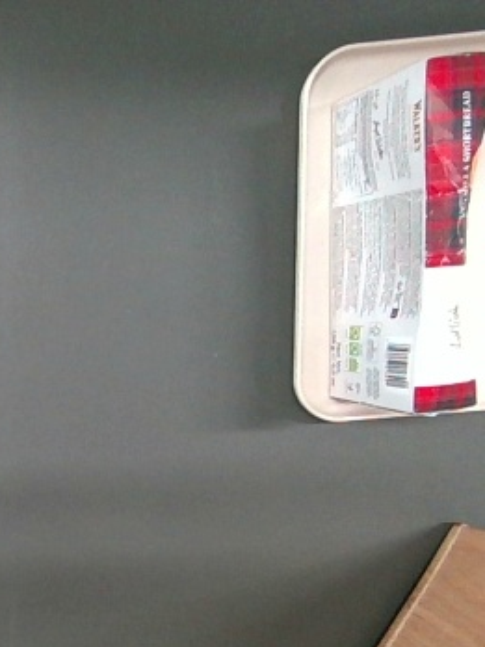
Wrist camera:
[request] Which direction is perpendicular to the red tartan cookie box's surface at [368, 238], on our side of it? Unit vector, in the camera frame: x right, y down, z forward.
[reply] (-0.92, 0.07, -0.40)
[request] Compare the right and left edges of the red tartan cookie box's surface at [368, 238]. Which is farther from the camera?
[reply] the left edge
